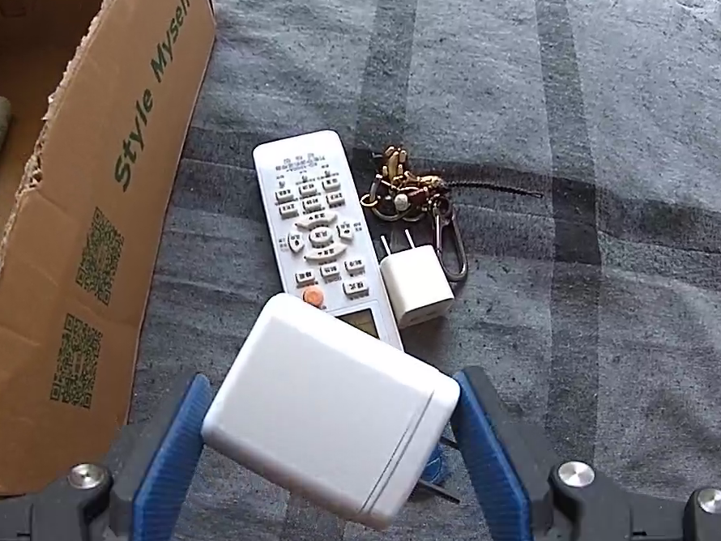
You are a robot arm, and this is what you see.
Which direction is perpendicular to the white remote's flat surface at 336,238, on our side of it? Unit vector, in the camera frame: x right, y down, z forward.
(0.07, -0.28, -0.96)
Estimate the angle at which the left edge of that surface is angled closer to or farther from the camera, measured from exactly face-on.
2 deg closer to the camera
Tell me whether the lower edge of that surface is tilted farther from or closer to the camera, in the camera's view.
closer to the camera
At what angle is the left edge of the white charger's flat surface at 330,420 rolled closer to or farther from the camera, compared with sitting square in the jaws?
3 deg farther from the camera
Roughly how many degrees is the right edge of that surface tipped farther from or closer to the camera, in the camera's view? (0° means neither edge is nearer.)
3 deg closer to the camera
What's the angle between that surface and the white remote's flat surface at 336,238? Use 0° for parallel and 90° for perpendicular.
4 deg
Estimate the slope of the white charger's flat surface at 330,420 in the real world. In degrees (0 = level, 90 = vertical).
5 deg
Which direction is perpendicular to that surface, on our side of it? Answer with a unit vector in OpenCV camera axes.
(0.00, -0.25, -0.97)
